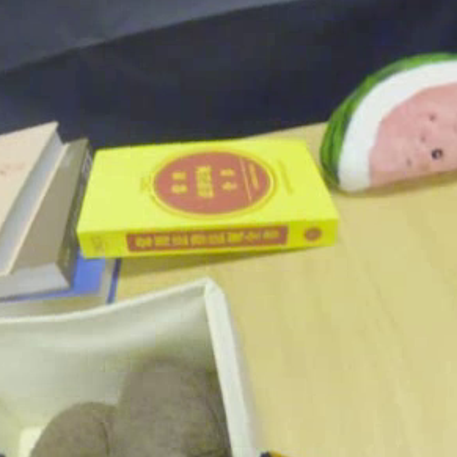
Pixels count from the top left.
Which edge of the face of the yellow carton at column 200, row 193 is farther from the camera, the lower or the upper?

Upper.

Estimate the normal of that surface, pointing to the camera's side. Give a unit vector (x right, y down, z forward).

[0.00, -0.73, -0.68]

